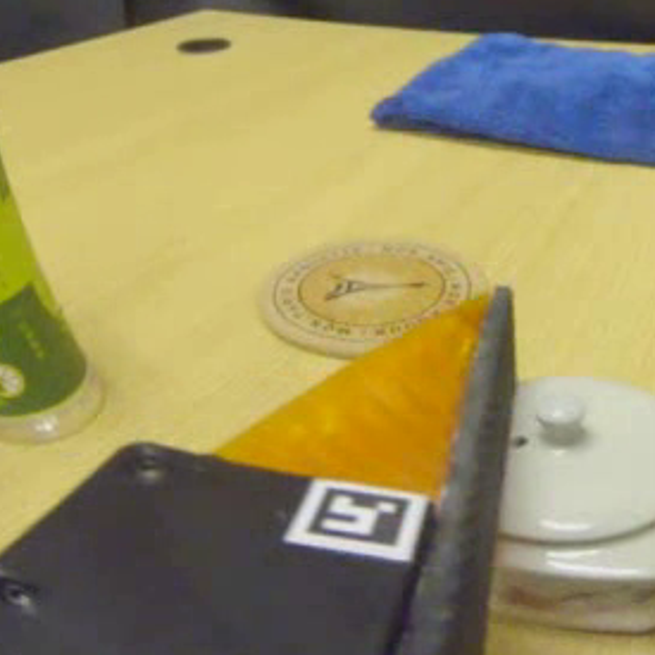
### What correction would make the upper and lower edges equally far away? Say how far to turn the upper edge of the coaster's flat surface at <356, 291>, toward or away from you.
turn it 57 degrees toward me

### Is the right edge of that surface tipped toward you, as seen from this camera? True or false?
true

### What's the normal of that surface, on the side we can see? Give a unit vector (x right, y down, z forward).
[-0.17, -0.80, -0.58]

